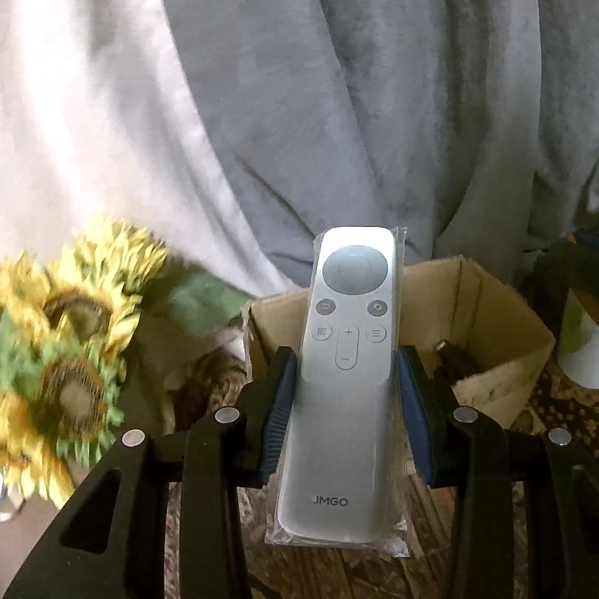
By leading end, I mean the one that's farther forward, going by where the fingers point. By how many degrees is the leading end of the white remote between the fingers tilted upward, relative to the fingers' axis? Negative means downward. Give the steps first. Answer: Ends: upper 360,226; lower 326,541
Axis, lower to upper (right, down, forward): x=0.18, y=-0.83, z=0.53
Fingers: x=0.12, y=-0.35, z=0.93
Result: 36
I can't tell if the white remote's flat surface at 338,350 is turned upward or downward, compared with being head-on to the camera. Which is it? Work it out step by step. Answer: Normal (right, down, forward): x=-0.20, y=-0.56, z=-0.80
Result: up
